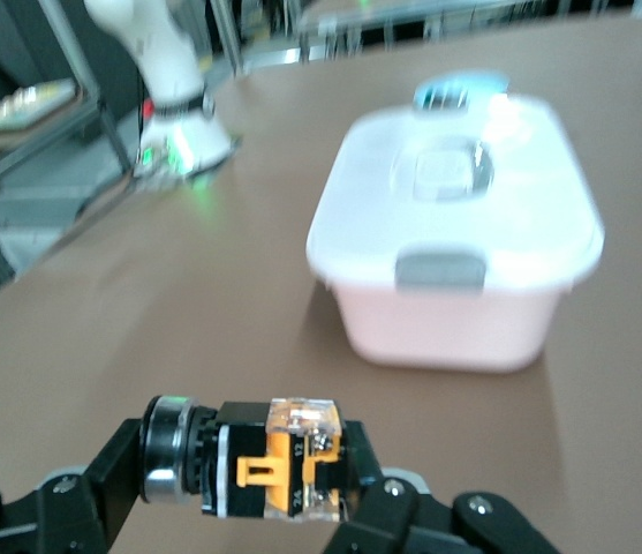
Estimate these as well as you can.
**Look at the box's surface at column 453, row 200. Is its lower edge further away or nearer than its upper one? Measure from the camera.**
Nearer.

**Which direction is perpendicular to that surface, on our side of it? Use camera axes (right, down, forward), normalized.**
x=-0.15, y=-0.73, z=-0.67

